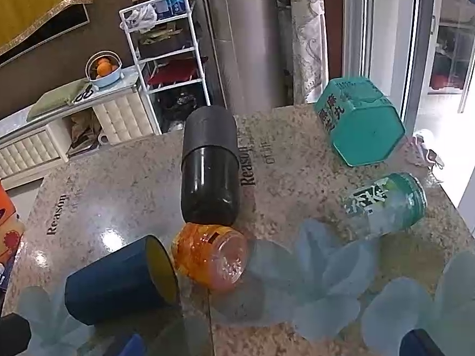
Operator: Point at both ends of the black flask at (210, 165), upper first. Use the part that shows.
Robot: (210, 105) and (211, 226)
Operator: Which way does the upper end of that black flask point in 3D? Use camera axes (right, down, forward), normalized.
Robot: x=-0.06, y=-0.76, z=0.64
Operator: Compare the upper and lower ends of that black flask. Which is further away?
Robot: The upper end.
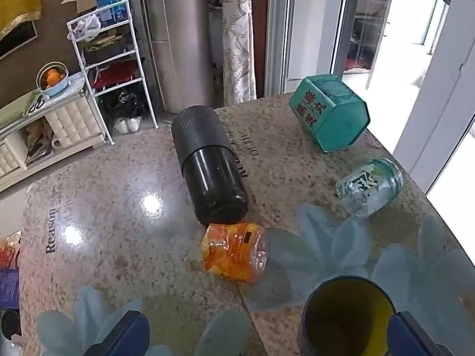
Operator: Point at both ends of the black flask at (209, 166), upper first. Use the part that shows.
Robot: (190, 106) and (229, 225)
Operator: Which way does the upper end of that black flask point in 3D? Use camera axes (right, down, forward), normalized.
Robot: x=-0.31, y=-0.79, z=0.52
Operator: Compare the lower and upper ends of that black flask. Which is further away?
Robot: The upper end.
